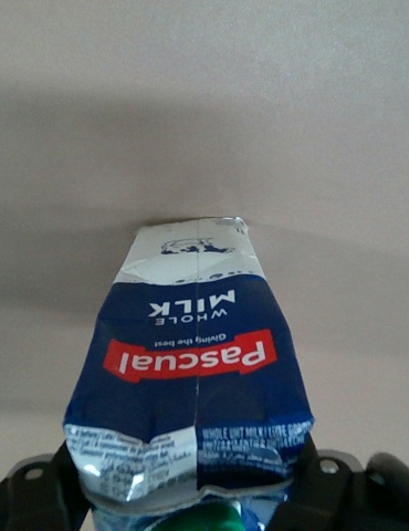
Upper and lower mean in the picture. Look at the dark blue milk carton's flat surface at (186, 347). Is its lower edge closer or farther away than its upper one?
closer
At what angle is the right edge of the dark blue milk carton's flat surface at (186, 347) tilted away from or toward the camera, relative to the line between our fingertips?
4° toward
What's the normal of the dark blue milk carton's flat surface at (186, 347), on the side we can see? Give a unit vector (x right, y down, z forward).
[-0.09, -0.92, -0.39]
